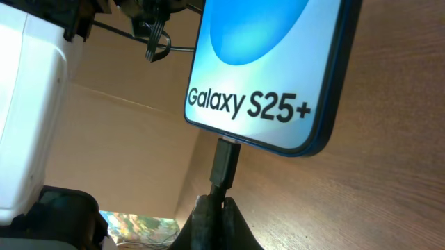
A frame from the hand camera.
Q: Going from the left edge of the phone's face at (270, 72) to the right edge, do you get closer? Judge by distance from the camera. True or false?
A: true
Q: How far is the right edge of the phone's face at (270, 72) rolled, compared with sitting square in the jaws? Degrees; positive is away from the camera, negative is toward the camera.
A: -47
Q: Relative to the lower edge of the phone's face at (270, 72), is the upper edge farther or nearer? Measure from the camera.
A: farther
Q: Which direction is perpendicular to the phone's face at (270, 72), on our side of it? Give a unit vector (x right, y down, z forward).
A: x=-0.73, y=-0.11, z=-0.67
